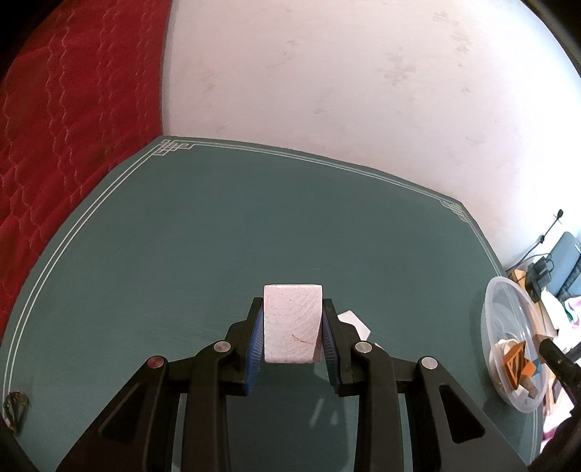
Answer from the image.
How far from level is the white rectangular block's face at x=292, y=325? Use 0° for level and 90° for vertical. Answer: 38 degrees.
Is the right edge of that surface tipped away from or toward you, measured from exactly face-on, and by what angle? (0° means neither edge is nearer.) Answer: Toward me by 1 degree.
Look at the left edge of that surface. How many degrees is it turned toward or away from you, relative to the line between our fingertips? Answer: Away from me by 2 degrees.
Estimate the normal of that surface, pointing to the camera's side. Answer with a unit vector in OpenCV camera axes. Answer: x=-0.02, y=-0.17, z=-0.99
